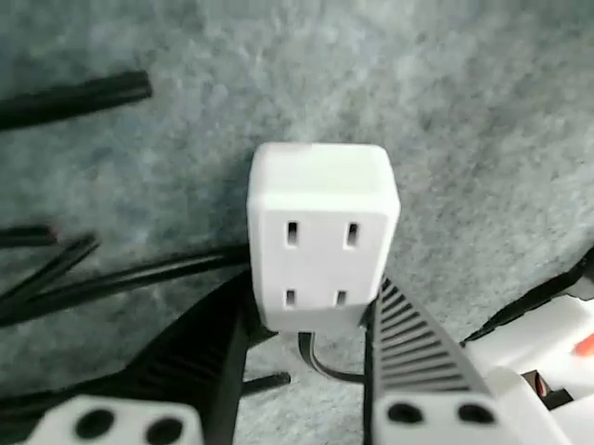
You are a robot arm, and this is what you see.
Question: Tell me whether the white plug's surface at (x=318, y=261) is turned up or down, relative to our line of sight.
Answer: Down.

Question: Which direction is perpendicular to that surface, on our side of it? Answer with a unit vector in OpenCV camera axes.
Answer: (0.00, 0.71, -0.71)

